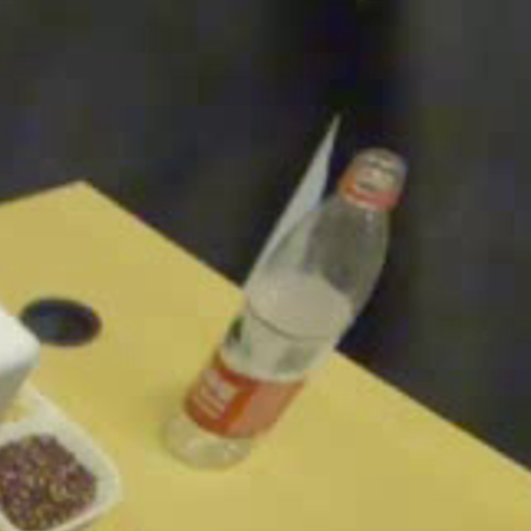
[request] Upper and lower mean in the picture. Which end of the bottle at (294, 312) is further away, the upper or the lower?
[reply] The lower end
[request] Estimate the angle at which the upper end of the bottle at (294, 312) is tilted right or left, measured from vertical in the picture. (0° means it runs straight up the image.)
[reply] Right by 32°
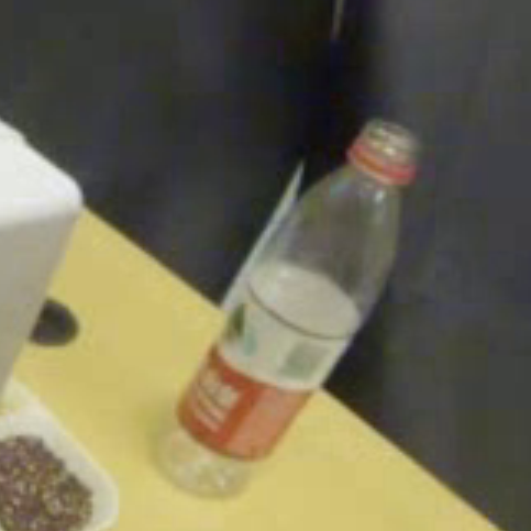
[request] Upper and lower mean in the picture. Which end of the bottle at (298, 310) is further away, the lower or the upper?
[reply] The lower end
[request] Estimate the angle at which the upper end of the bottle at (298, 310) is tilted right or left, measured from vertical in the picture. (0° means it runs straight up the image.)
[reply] Right by 29°
